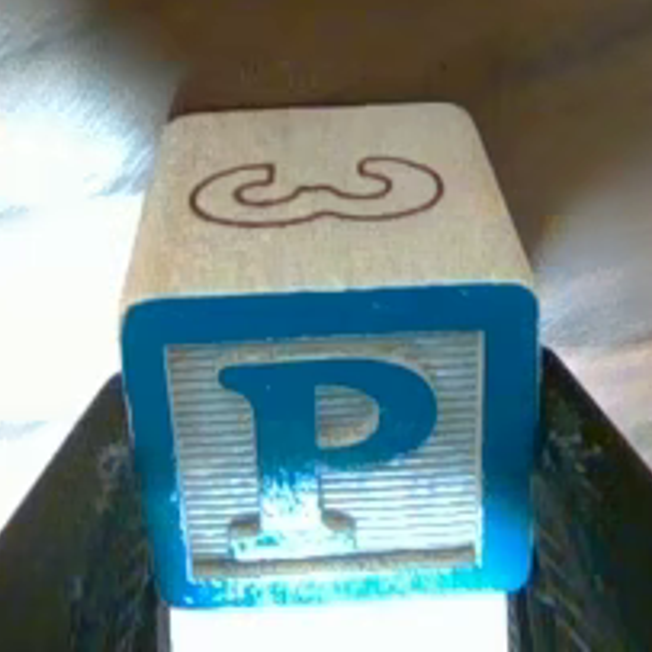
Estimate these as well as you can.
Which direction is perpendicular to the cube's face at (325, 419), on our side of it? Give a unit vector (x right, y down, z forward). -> (0.06, 0.51, -0.86)
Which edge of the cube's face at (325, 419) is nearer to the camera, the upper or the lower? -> the upper edge
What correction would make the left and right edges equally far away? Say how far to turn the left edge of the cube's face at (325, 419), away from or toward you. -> turn it away from me by 4 deg
